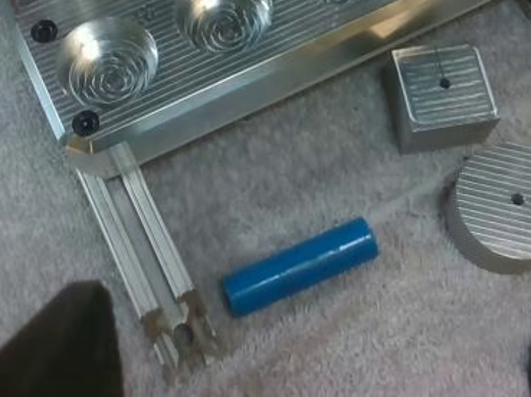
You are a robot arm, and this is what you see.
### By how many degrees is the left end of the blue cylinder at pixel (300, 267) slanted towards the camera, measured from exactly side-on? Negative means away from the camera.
7

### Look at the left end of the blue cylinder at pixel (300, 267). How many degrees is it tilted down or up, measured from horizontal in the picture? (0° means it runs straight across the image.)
24 degrees down

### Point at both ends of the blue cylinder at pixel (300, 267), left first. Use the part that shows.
(227, 300) and (373, 235)

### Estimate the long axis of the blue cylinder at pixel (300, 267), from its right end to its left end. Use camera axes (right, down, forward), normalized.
x=-0.92, y=0.38, z=-0.11

